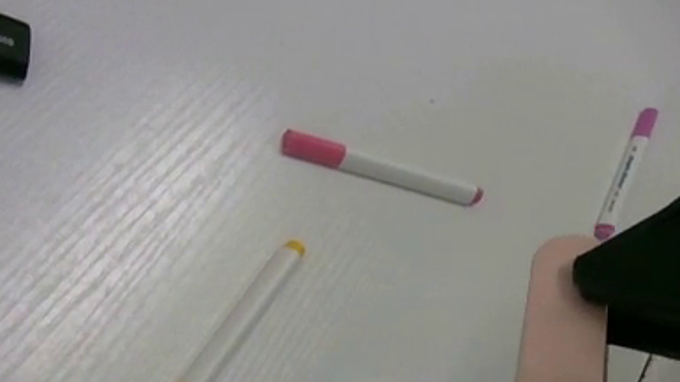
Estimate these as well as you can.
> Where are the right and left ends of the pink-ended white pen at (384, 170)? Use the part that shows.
(480, 199) and (282, 140)
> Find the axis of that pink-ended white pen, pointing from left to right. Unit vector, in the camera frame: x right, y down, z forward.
(0.90, 0.21, 0.38)
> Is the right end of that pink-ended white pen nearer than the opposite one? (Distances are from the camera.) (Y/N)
N
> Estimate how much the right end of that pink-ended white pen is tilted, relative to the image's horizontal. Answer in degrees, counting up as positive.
-17
